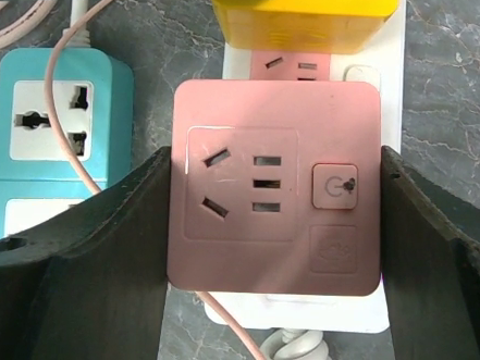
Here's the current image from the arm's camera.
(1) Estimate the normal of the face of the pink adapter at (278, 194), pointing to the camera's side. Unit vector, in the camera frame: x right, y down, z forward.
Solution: (-0.12, 0.01, -0.99)
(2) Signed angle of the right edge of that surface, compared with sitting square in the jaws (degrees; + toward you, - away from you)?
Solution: 2
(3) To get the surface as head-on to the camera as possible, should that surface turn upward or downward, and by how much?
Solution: turn it up by 2°
